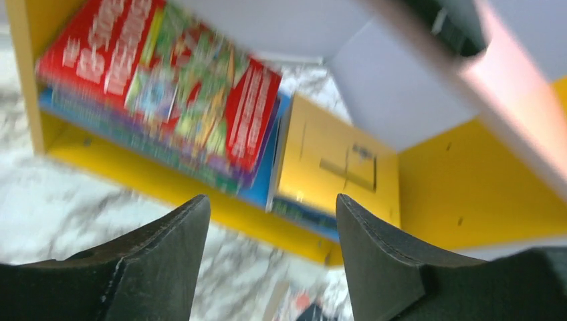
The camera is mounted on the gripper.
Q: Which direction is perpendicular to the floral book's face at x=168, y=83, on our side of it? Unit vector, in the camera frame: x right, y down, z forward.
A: x=0.53, y=-0.23, z=-0.82
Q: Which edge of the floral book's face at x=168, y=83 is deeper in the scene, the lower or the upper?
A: upper
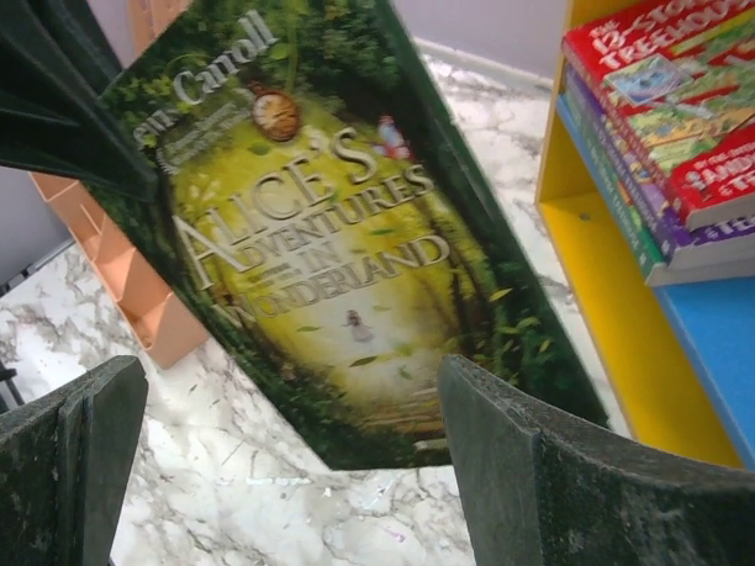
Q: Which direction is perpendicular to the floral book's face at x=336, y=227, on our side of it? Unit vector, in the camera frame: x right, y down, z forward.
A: x=-0.29, y=0.60, z=-0.74
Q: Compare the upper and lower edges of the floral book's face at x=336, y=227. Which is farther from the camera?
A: lower
